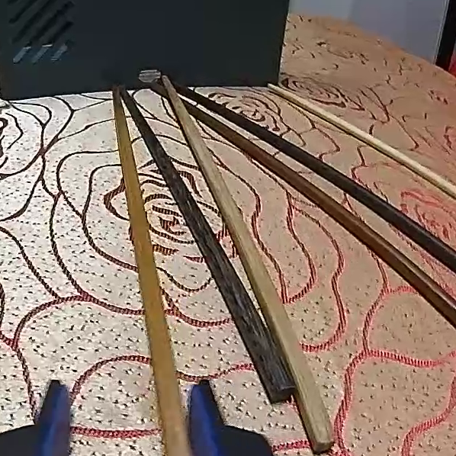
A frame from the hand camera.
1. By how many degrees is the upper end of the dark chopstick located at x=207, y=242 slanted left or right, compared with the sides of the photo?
28 degrees left
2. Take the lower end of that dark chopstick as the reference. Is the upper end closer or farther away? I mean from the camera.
Farther away
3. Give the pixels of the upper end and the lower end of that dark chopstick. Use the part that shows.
x=120, y=89 and x=287, y=400
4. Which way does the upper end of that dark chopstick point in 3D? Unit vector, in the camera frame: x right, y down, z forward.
[-0.36, -0.58, 0.73]
